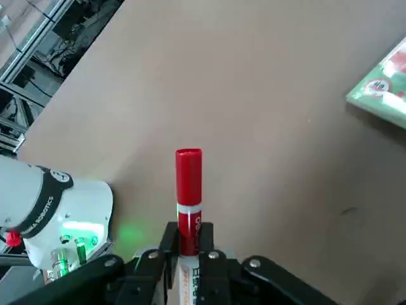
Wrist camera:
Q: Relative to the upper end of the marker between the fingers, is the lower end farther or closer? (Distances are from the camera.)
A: farther
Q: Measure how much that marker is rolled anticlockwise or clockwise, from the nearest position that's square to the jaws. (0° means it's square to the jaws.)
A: 1° clockwise
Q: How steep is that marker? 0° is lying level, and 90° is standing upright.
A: 32°
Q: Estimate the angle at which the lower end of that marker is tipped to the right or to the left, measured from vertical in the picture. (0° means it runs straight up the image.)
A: 0°
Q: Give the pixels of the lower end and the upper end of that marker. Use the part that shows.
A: [188, 304] and [189, 148]
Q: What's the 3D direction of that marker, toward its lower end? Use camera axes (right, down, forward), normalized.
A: (-0.02, 0.98, 0.21)
